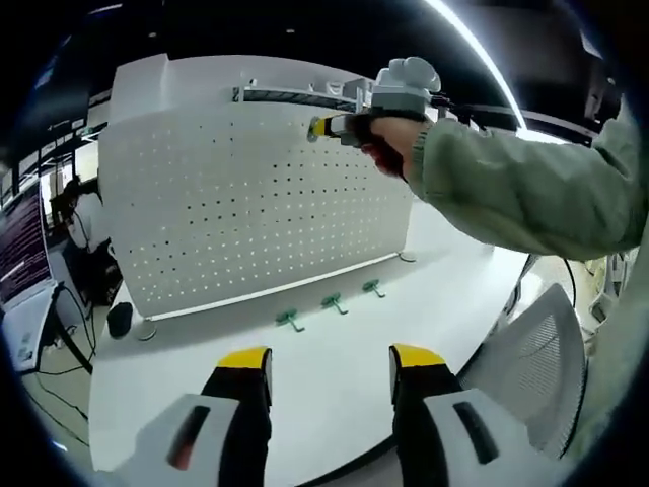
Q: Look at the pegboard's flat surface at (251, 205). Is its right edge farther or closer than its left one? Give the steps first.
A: Normal (right, down, forward): [0.51, 0.36, -0.78]
Result: Farther
